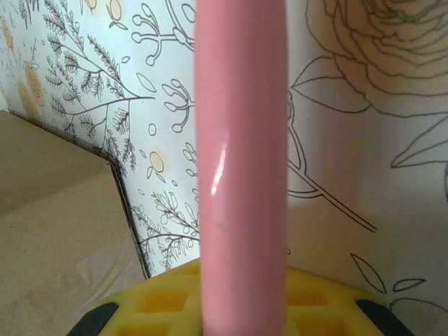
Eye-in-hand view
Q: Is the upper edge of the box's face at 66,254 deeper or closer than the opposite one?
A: closer
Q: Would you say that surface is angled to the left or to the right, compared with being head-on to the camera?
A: right
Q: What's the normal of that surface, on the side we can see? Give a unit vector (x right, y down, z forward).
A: [0.75, 0.27, -0.60]
